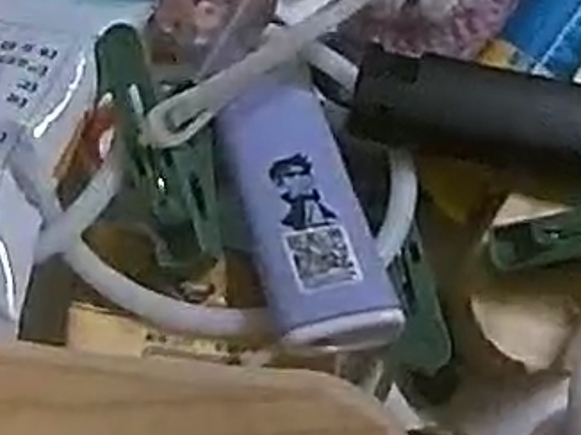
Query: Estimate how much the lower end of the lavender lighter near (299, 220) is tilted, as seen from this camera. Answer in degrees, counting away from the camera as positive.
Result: -35
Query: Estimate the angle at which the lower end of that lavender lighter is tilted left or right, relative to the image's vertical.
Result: 20 degrees right.
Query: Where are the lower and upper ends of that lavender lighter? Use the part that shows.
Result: (349, 354) and (252, 83)
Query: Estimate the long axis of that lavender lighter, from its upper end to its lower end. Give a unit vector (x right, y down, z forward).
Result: [0.25, 0.79, -0.56]
